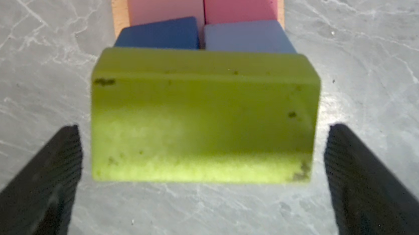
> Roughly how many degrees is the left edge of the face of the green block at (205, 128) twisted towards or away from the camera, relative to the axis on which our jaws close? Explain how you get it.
Normal (right, down, forward): [0.04, 0.57, -0.82]
Line between the fingertips: [1.00, -0.01, 0.02]
Result: towards by 1°
